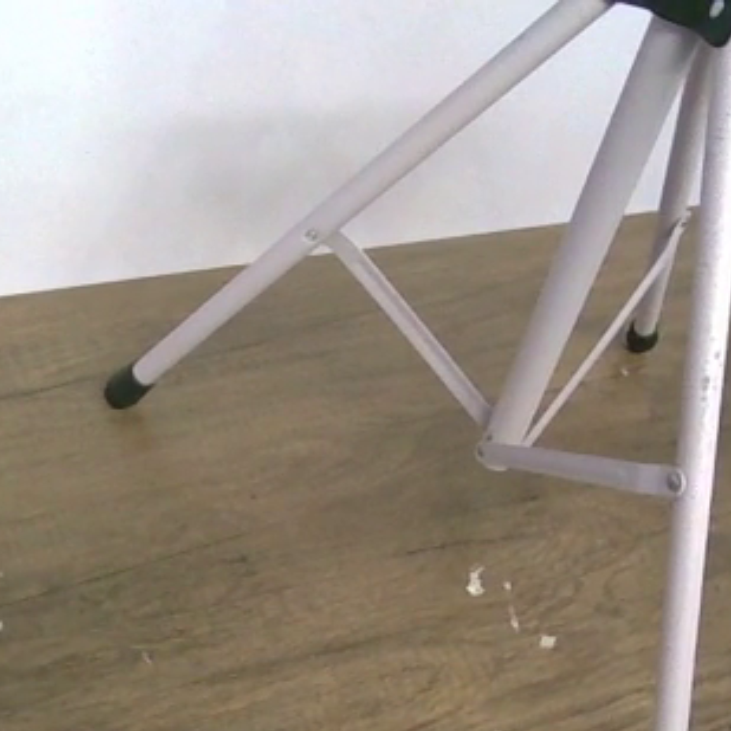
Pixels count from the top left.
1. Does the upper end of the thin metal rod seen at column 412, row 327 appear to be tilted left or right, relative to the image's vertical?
left
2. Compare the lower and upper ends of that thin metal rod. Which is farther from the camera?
lower
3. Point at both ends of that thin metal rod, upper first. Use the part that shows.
column 333, row 232 and column 488, row 420
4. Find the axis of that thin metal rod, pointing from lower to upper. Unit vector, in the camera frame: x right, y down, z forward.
(-0.63, -0.70, -0.35)
